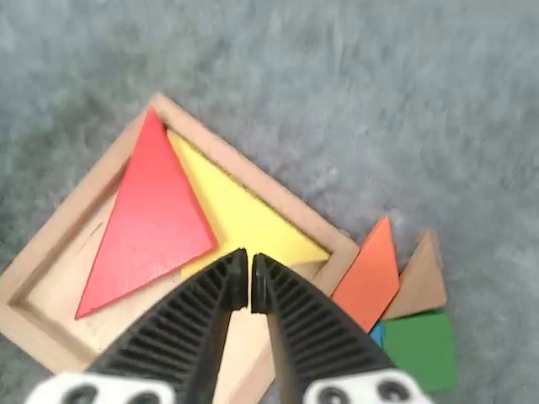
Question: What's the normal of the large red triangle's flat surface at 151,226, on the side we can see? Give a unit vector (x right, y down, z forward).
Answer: (0.00, -0.15, -0.99)

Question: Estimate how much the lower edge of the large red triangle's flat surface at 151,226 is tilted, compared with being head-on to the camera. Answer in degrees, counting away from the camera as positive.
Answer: -5

